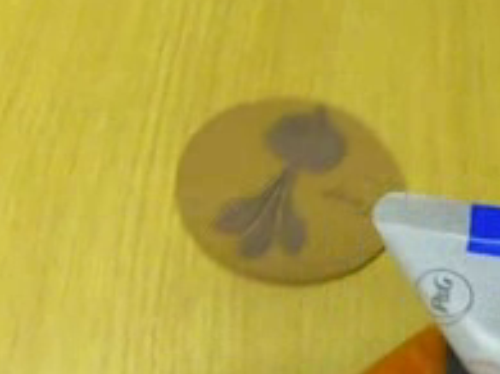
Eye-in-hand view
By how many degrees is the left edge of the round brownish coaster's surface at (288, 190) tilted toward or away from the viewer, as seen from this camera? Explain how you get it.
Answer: Normal (right, down, forward): [0.03, -0.51, -0.86]
Result: toward the viewer by 5 deg
